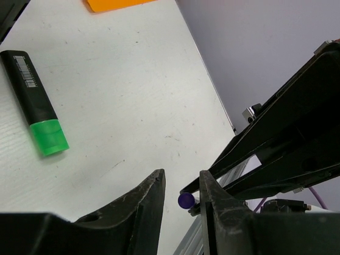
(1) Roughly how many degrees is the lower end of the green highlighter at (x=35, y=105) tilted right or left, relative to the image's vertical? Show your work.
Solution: Ends: lower (x=55, y=153); upper (x=11, y=50)
Result: 23 degrees right
